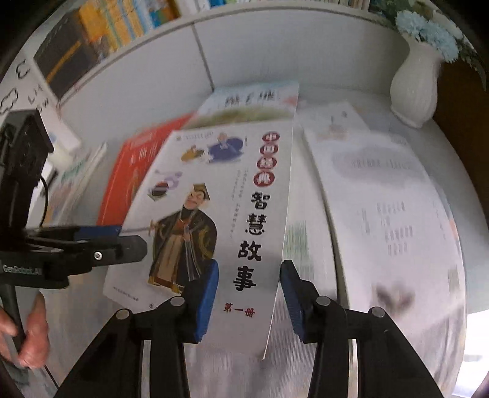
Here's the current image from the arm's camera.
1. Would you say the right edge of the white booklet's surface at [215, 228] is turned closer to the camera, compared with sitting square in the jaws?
yes
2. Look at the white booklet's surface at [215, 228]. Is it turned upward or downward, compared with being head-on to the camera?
up
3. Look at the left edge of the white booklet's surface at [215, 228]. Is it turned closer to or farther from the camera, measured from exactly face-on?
farther
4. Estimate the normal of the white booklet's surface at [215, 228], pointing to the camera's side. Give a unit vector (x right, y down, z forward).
x=-0.24, y=-0.51, z=-0.82
